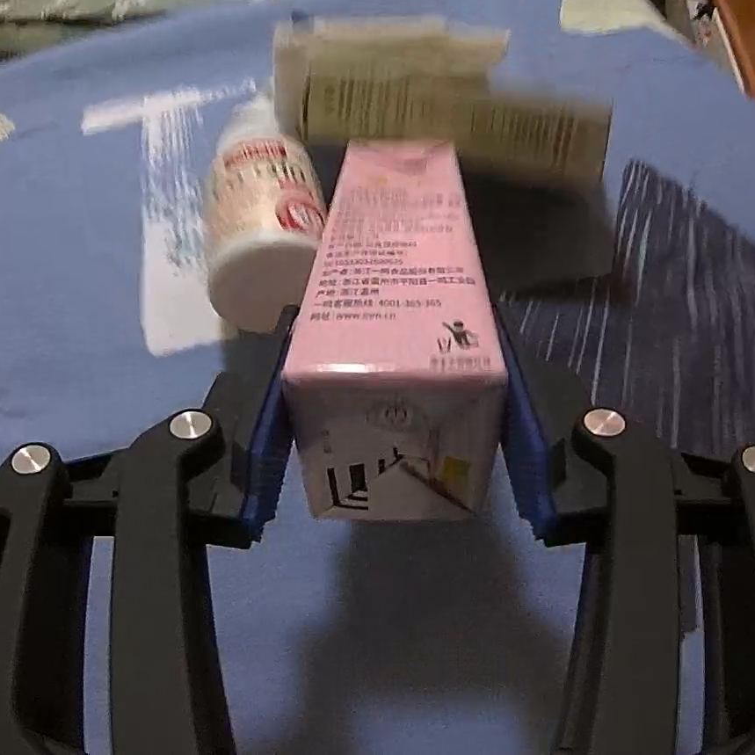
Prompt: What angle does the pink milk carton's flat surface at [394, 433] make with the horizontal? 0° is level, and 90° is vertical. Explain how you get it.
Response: Normal (right, down, forward): (-0.05, 0.54, -0.84)
Up: (-0.06, -0.48, -0.88)
Result: 62 degrees

